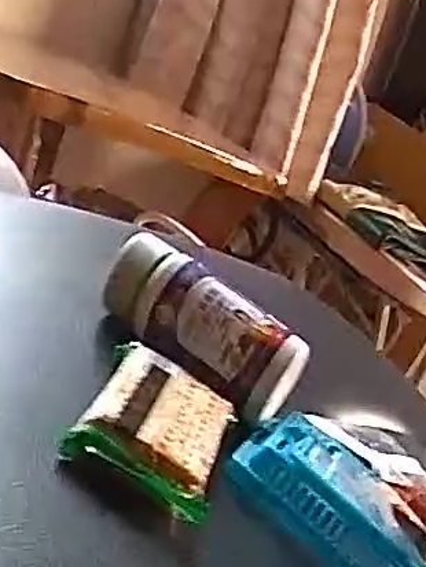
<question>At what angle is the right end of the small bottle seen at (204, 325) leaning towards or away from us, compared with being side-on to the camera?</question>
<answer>14° towards us</answer>
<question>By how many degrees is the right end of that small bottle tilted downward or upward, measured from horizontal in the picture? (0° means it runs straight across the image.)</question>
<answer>37° downward</answer>
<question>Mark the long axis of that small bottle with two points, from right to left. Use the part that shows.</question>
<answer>(290, 393) and (113, 262)</answer>
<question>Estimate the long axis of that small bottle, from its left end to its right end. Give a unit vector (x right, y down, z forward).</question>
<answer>x=0.82, y=0.52, z=-0.26</answer>
